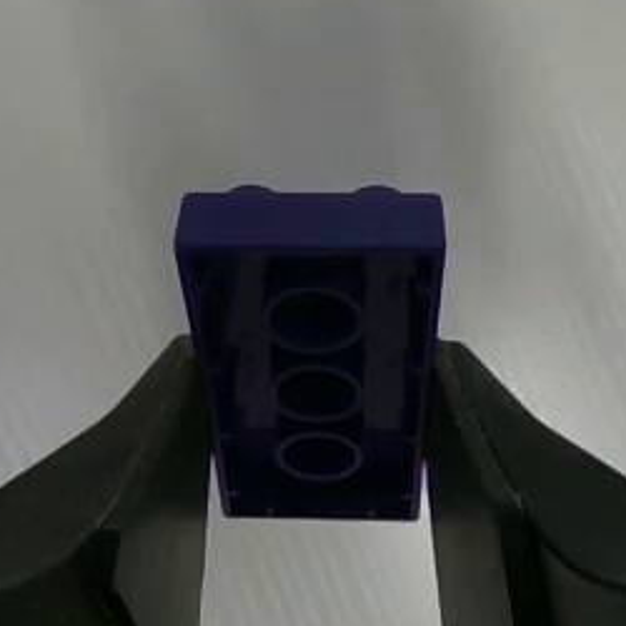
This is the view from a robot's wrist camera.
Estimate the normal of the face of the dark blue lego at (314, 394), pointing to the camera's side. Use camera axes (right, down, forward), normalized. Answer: [-0.02, 0.76, -0.64]
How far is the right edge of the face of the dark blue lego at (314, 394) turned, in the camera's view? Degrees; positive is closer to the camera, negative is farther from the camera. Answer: 1
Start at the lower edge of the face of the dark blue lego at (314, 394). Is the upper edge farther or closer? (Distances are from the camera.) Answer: Closer.
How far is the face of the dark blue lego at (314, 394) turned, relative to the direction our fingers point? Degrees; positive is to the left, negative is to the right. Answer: 0
